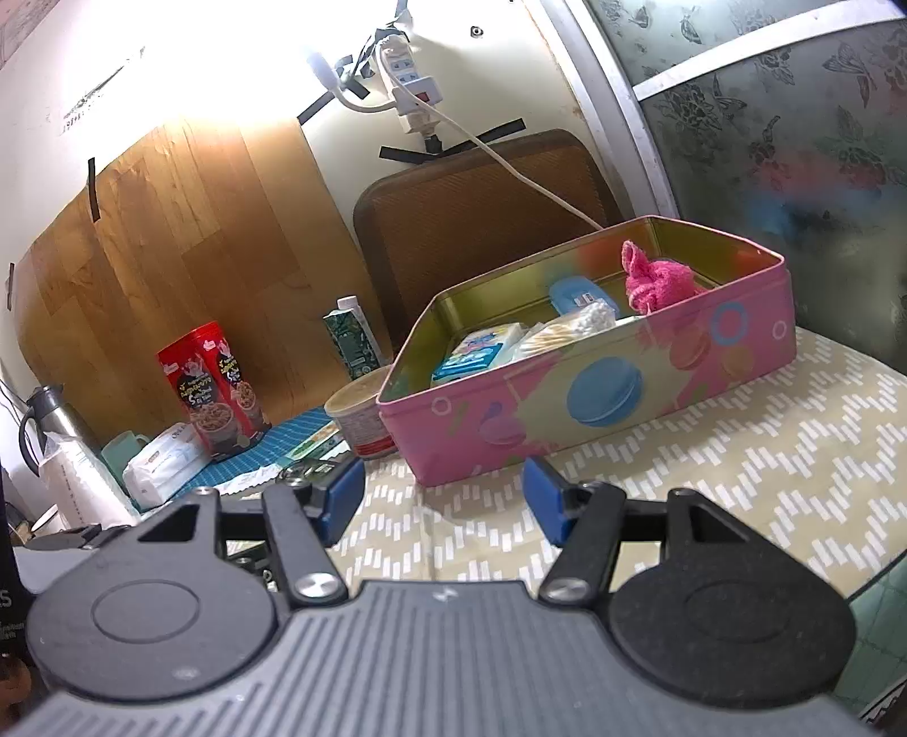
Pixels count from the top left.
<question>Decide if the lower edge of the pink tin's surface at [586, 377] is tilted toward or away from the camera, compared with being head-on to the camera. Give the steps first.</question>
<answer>Normal (right, down, forward): (-0.12, 0.42, -0.90)
Result: Away</answer>
